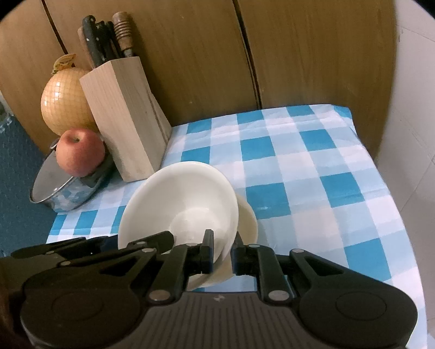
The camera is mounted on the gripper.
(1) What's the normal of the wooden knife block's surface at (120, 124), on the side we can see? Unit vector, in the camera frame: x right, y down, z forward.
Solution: (-0.05, 0.55, -0.84)
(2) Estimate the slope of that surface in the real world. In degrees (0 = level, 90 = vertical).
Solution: 77 degrees
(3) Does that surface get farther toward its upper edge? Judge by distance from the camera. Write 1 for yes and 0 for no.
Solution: 0
